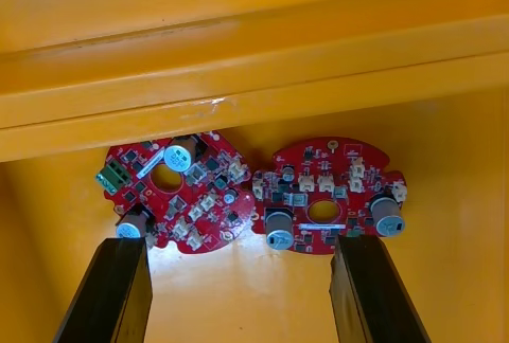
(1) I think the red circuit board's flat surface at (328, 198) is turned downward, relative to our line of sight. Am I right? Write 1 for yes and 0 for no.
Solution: 1
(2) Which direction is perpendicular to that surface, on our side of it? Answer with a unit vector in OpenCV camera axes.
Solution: [0.05, 0.62, -0.78]
